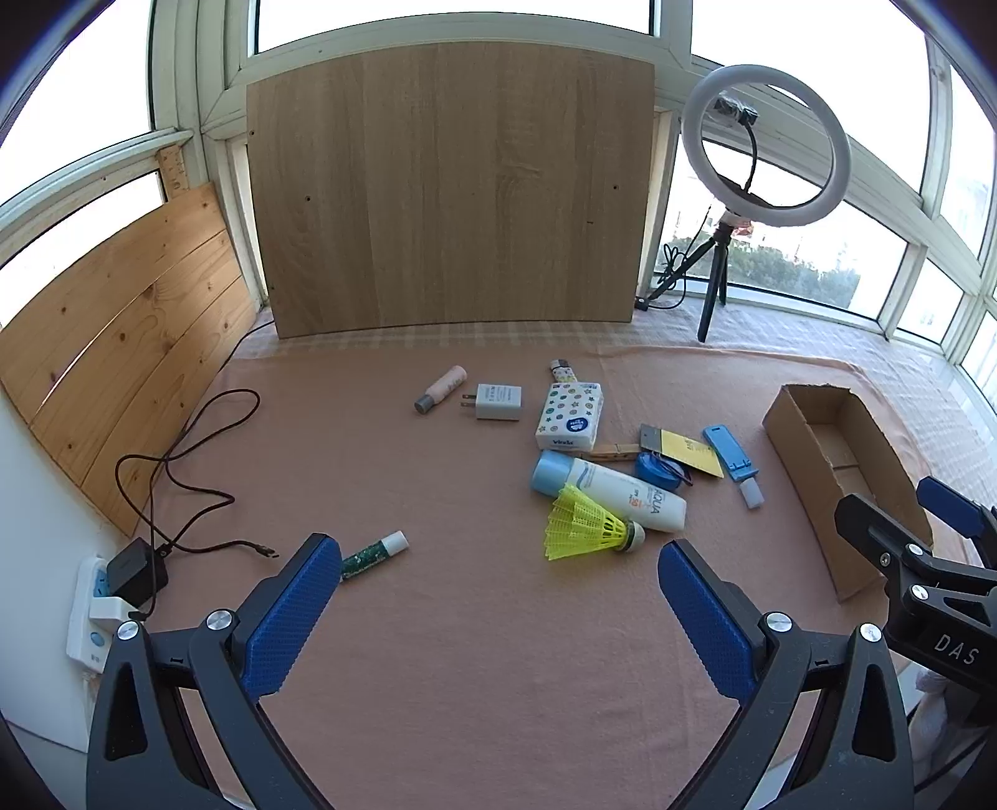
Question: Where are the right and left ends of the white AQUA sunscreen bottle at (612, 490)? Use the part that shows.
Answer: (686, 521) and (538, 459)

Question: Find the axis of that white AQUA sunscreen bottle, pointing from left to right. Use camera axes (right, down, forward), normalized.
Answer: [0.89, 0.37, -0.26]

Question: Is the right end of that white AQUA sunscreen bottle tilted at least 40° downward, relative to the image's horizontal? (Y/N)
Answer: N

